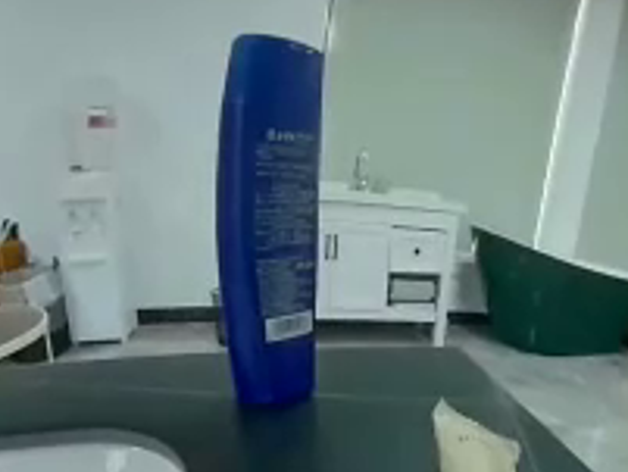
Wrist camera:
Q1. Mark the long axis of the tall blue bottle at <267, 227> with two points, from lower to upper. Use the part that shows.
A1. <277, 404> and <275, 37>

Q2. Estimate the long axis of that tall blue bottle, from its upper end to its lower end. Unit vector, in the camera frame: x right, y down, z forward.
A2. (-0.01, 1.00, 0.09)

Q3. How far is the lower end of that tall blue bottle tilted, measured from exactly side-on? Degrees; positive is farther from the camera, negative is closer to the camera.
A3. 5

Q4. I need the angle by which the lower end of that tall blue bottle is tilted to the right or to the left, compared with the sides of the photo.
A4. 0°

